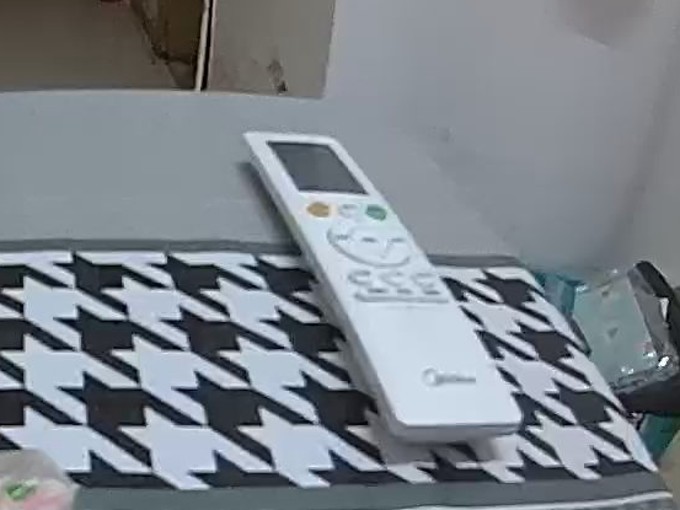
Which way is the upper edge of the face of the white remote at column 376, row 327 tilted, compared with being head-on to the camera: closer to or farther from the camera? Farther.
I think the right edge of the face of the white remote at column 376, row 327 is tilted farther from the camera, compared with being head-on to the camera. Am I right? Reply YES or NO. YES
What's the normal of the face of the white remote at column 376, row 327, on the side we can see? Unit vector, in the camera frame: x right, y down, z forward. [0.21, -0.83, -0.51]
